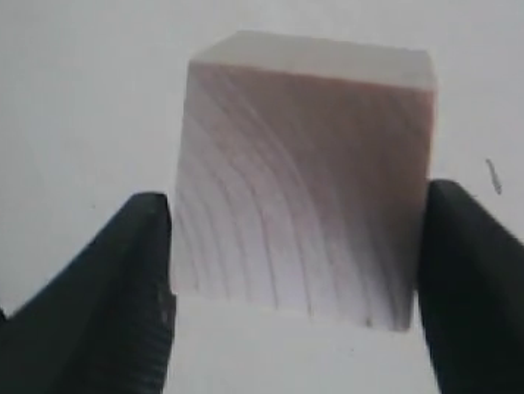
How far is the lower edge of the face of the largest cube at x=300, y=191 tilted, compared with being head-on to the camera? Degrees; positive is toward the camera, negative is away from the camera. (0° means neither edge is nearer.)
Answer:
-15
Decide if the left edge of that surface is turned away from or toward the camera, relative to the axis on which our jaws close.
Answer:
Away.
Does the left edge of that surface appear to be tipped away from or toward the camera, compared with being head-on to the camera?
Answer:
Away.
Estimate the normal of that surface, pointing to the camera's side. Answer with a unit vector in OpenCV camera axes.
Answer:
(-0.20, 0.26, -0.94)
